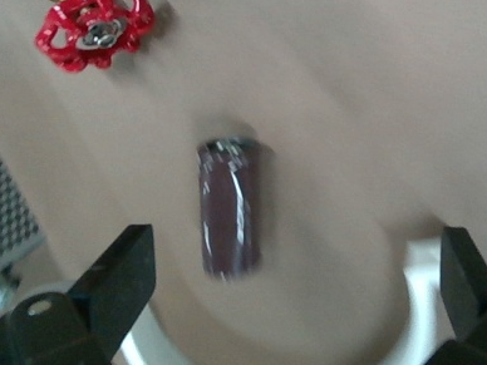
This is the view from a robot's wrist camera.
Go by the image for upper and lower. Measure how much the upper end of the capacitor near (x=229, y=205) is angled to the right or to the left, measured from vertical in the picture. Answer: left by 4 degrees
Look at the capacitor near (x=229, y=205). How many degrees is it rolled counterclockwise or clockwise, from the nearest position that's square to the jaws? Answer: CCW by 1 degree
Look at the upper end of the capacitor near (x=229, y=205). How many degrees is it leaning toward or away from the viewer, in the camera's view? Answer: toward by 22 degrees
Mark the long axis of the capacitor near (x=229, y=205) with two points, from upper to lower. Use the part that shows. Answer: (x=225, y=137) and (x=234, y=278)
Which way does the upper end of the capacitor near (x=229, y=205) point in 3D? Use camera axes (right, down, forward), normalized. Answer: [-0.08, -0.94, -0.33]
